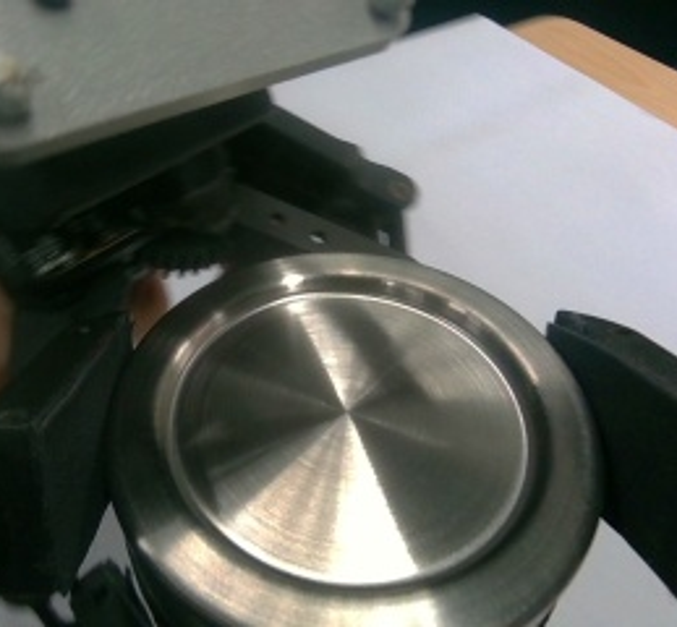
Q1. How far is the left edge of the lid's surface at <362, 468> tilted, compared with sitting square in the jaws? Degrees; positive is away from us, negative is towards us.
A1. -1

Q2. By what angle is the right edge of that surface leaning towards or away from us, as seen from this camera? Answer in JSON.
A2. {"direction": "away", "degrees": 8}

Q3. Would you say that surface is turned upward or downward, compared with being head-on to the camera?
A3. Up

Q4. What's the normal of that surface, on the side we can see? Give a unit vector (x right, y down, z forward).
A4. (0.09, -0.57, -0.82)

